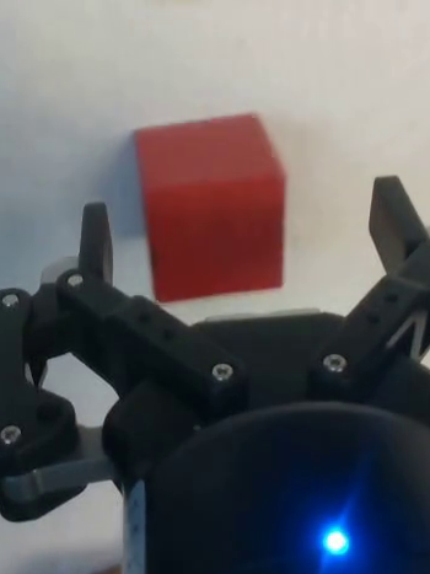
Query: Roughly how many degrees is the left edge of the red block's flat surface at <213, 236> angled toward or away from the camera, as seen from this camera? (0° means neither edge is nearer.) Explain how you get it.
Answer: Normal (right, down, forward): x=0.12, y=0.58, z=-0.81
Result: 8° toward
